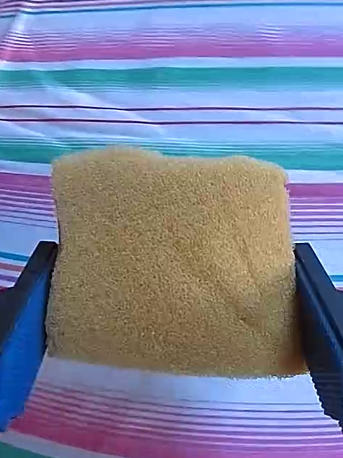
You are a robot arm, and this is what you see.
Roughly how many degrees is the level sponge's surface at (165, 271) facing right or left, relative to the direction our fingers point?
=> 2 deg left
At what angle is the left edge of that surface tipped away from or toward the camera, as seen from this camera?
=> 2 deg away from the camera
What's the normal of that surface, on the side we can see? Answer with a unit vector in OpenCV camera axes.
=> (-0.03, -0.23, -0.97)
